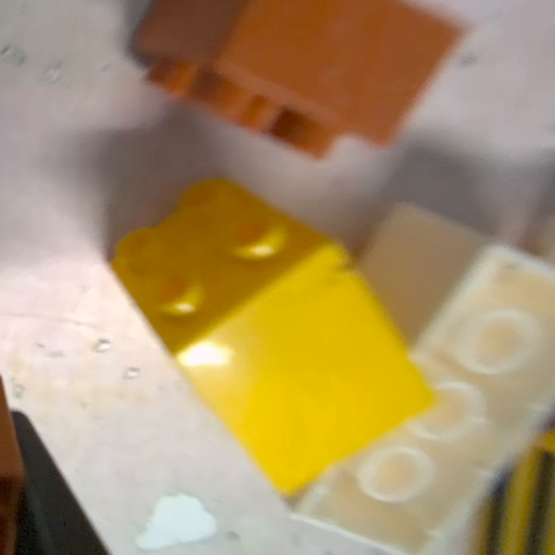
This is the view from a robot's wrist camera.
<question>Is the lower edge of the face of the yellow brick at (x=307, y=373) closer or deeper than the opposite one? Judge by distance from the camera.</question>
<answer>Deeper</answer>
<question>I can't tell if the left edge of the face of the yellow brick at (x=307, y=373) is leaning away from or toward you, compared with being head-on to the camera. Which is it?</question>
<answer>Toward</answer>
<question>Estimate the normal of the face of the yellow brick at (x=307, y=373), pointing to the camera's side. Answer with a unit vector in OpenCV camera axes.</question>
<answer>(0.52, 0.45, -0.73)</answer>
